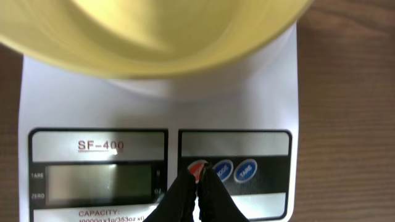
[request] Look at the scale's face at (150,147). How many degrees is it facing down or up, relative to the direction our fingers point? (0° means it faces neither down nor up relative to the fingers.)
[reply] Up by 24°.
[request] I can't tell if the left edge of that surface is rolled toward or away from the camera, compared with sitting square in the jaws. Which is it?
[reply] Toward.
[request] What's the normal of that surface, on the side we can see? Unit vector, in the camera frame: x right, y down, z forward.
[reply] (0.15, 0.03, -0.99)
